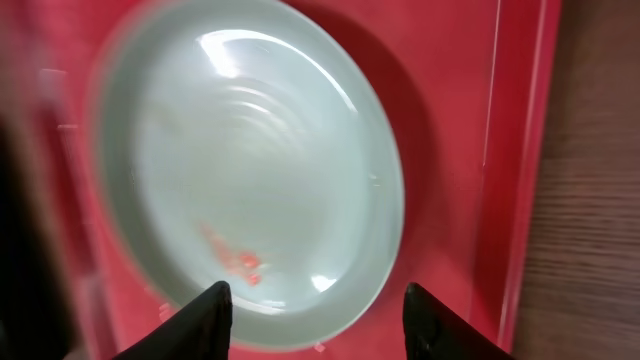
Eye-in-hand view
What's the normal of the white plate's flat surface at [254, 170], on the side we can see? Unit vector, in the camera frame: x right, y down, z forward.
[-0.37, 0.28, -0.89]

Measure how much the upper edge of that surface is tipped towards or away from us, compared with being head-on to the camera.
Towards us by 17°

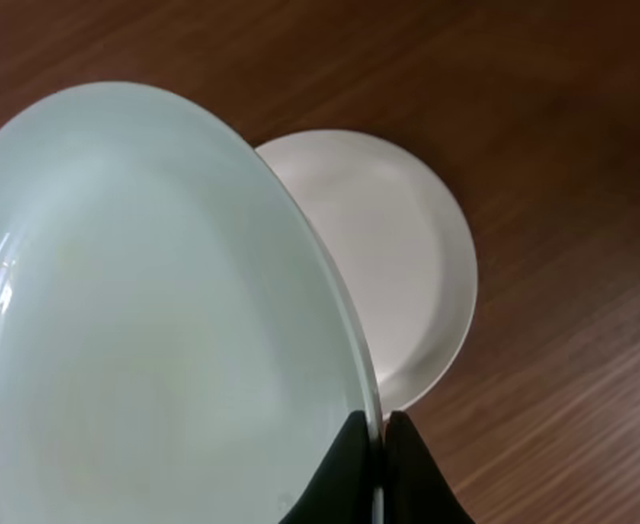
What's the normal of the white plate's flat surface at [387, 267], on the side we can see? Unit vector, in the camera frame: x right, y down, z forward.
[-0.14, -0.03, -0.99]

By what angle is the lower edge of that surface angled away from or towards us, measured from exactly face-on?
Towards us by 1°

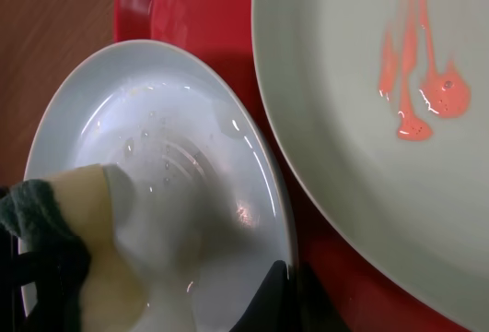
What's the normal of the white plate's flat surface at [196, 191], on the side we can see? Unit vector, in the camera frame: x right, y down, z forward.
[-0.59, -0.01, -0.80]

